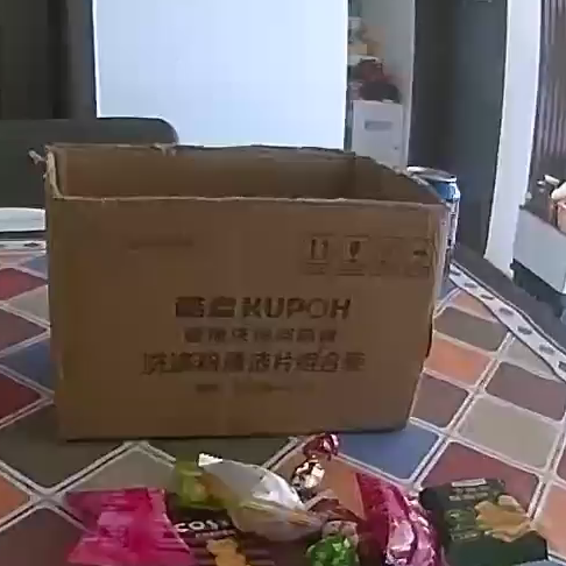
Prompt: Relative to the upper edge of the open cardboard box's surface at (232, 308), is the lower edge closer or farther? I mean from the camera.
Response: farther

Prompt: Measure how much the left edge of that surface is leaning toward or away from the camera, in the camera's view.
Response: 13 degrees toward

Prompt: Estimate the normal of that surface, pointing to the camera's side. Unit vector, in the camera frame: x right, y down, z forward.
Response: (0.26, 0.38, -0.89)

